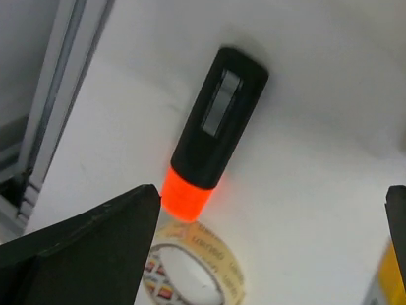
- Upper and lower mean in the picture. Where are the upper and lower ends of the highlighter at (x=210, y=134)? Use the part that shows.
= (x=247, y=54) and (x=172, y=216)
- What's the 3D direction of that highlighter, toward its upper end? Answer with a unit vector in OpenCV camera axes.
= (0.30, -0.68, -0.67)
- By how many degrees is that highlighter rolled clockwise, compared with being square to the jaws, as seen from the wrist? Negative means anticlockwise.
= 27
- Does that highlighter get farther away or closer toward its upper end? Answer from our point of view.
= closer
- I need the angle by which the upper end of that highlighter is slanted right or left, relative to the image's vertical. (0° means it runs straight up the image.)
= 25 deg right
